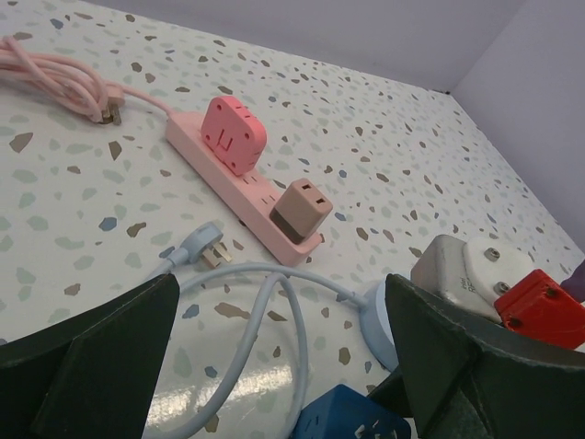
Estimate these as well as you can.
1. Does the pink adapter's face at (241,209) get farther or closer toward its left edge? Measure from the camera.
Farther.
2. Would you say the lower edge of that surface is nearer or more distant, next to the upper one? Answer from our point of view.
More distant.
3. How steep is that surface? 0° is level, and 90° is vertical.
78 deg.
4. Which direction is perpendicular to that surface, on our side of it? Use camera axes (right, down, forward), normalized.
[-0.53, 0.26, -0.81]
